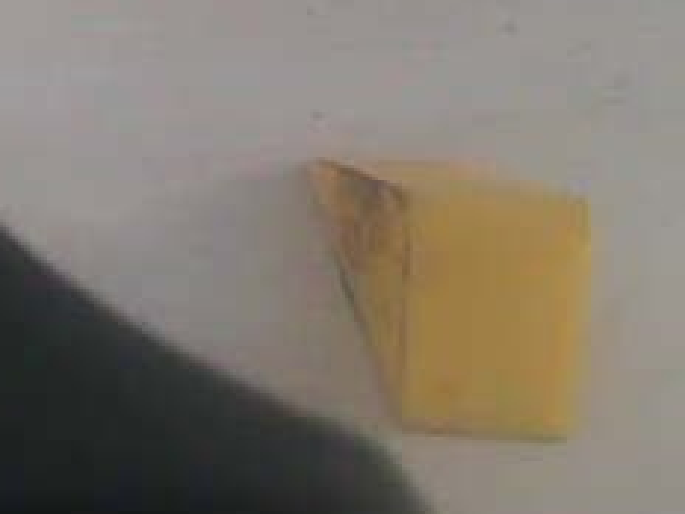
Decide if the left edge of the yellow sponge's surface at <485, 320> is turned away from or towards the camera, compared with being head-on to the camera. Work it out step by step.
Normal (right, down, forward): [0.16, 0.43, -0.89]
Result: Towards the camera.
